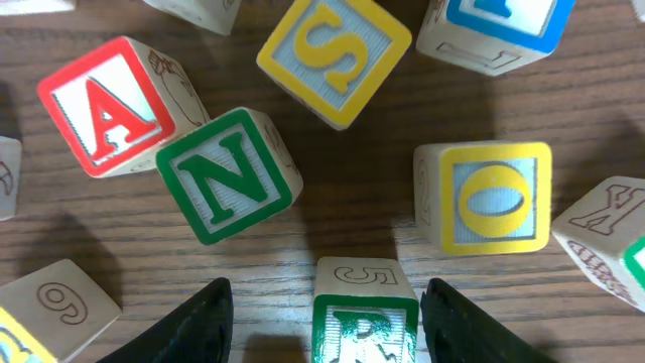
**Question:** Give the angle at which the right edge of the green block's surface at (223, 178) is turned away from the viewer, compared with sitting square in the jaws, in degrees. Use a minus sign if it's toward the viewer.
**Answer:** -1

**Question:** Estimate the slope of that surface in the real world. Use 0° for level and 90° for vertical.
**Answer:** 1 deg

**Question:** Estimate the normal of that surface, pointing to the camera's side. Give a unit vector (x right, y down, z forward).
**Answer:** [-0.02, 0.14, -0.99]

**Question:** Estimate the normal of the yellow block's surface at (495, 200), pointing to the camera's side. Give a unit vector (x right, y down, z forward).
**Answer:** [-0.04, 0.14, -0.99]

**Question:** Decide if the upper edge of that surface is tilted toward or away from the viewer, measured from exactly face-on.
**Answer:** toward the viewer

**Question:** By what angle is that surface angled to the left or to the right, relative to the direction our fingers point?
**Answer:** to the left by 2 deg

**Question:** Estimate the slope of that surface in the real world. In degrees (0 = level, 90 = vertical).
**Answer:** 1 deg

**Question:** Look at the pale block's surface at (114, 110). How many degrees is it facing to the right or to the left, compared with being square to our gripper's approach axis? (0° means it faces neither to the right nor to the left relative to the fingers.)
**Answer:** to the left by 2 deg

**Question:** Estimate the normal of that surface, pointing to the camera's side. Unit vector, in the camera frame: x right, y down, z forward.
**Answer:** [-0.05, 0.14, -0.99]

